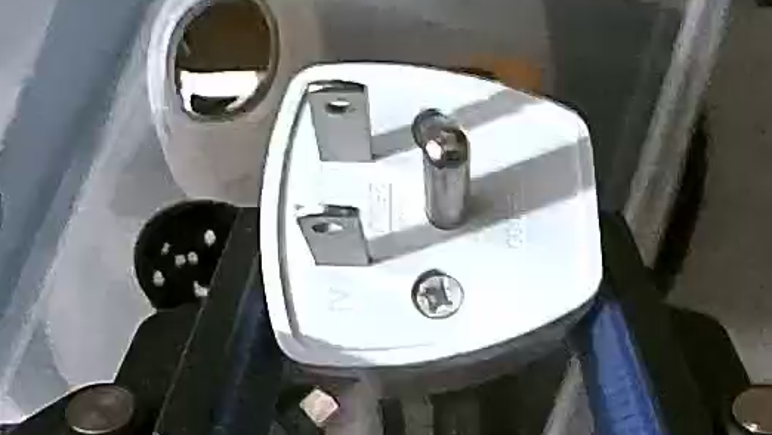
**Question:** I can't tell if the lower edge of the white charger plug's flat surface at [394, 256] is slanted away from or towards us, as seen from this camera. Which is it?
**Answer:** Towards

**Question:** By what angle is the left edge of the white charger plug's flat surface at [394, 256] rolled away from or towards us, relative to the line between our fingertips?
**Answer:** 1° towards

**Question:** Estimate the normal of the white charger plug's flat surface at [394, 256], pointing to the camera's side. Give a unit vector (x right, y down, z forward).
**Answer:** x=-0.03, y=-0.37, z=-0.93

